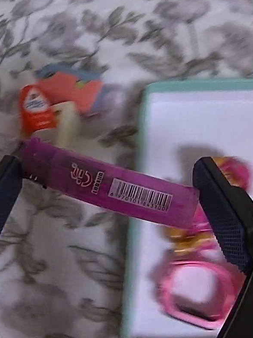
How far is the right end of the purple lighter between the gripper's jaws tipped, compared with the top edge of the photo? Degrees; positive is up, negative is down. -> -19
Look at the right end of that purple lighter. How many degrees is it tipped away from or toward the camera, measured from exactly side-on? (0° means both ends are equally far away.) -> 5 degrees toward.
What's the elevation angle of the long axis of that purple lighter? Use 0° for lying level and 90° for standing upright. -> 10 degrees.
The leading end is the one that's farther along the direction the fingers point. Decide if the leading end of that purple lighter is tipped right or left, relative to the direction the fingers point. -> Left.
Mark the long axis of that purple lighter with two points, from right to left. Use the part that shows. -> (196,212) and (18,152)
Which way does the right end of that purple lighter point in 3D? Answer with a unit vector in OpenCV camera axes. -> x=0.95, y=0.31, z=-0.02
